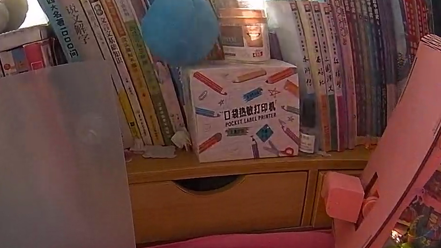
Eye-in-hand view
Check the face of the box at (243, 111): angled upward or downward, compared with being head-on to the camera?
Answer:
Downward
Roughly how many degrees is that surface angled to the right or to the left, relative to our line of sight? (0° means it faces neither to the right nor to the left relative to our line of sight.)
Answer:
20 deg to the right
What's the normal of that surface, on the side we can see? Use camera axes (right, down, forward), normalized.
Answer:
(0.27, 0.24, -0.93)
